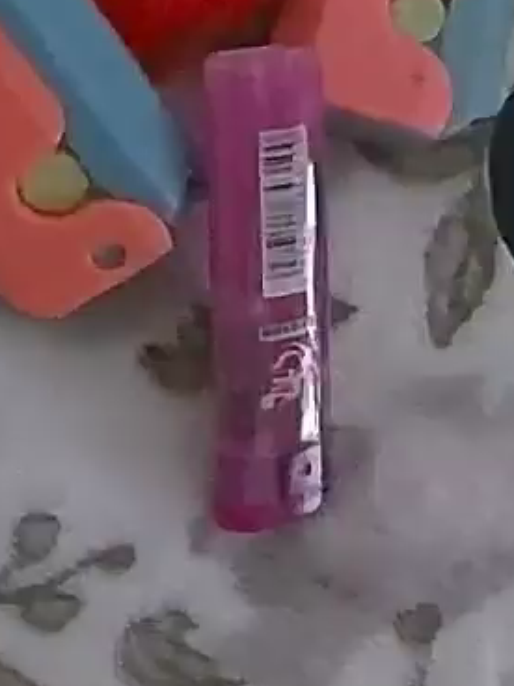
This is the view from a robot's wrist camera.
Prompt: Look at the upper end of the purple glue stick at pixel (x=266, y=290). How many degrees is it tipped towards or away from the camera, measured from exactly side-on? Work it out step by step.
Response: Ends: upper (x=258, y=45); lower (x=267, y=533)
Axis, lower to upper (right, down, forward): [-0.03, -0.94, -0.34]
Result: 18° towards the camera

